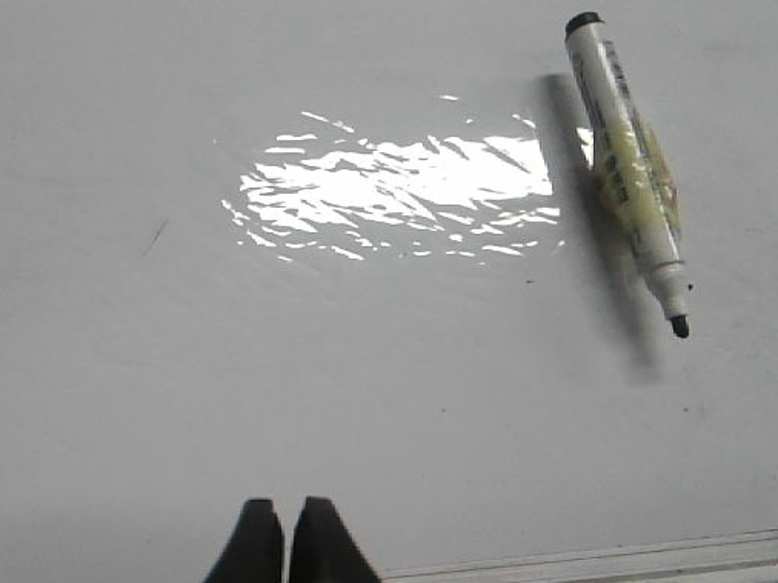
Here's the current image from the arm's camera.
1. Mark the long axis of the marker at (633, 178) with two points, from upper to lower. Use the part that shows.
(578, 15) and (686, 337)
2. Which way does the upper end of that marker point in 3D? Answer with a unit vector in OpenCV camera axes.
x=-0.19, y=-0.91, z=0.36
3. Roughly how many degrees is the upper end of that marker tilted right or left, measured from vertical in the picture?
Left by 19 degrees
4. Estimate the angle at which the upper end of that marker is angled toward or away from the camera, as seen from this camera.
Away from the camera by 25 degrees
